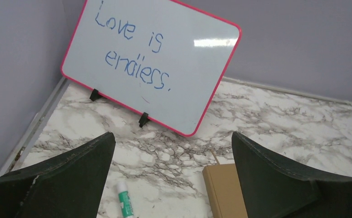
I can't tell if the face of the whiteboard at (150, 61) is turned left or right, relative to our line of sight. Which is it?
Left
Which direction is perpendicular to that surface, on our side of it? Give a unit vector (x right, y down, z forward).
[-0.19, 0.04, -0.98]
